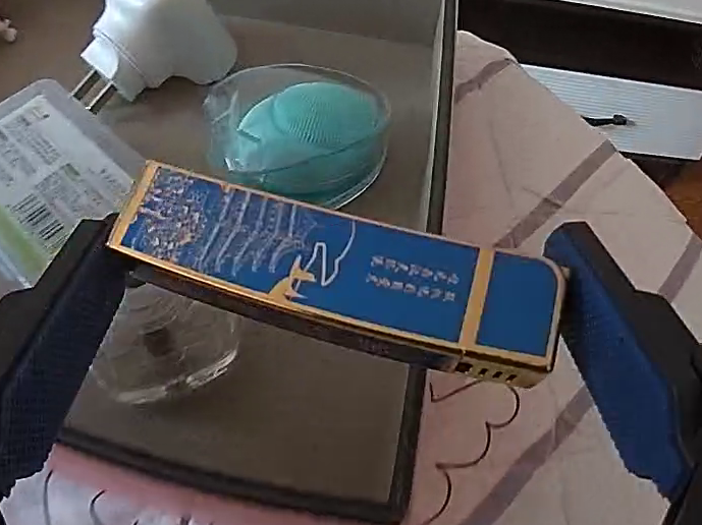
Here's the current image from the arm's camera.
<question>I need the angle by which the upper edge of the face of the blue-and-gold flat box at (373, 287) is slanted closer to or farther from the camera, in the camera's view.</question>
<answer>farther by 27°</answer>
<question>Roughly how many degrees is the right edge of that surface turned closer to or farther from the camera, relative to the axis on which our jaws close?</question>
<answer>closer by 4°</answer>
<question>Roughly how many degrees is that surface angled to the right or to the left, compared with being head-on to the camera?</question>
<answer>left by 1°</answer>
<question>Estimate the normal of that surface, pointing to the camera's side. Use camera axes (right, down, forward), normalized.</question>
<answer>[-0.04, -0.48, -0.87]</answer>
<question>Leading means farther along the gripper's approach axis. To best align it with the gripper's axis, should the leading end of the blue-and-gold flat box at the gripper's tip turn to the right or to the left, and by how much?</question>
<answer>turn it right by 71°</answer>
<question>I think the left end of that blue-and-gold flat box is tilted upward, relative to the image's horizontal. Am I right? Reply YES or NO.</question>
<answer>YES</answer>
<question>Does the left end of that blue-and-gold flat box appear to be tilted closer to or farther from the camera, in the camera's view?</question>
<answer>farther</answer>
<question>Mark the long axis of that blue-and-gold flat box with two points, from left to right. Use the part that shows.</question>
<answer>(117, 210) and (562, 334)</answer>
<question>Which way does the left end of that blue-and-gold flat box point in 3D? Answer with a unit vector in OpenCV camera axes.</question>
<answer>[-0.95, -0.26, 0.17]</answer>
